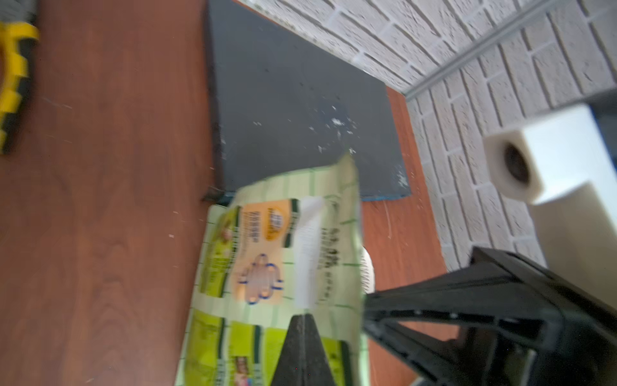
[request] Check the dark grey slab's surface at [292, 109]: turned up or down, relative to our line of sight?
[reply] up
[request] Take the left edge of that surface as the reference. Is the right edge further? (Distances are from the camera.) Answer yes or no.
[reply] yes
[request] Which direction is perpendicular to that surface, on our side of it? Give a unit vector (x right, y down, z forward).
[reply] (0.58, -0.26, -0.77)
